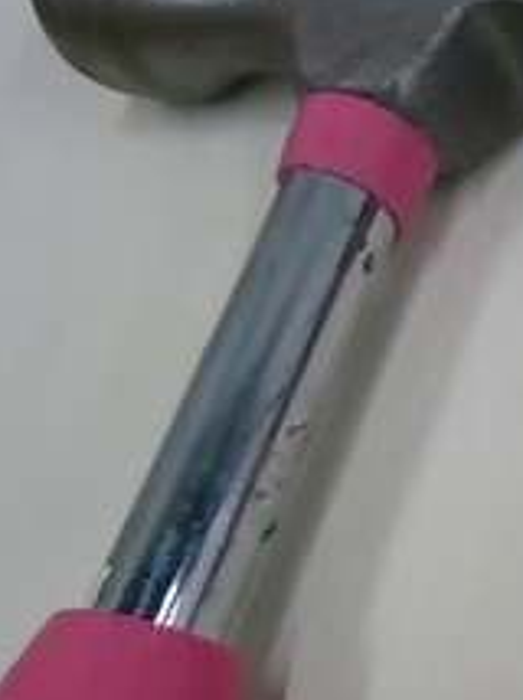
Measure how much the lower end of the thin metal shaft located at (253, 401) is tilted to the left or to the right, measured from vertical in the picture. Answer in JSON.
{"direction": "left", "degrees": 22}
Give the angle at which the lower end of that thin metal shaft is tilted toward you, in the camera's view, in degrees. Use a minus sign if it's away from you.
18
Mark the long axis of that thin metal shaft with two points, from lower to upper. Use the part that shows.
(162, 625) and (343, 182)
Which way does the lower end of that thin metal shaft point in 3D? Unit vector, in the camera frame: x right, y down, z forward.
(-0.35, 0.87, -0.34)
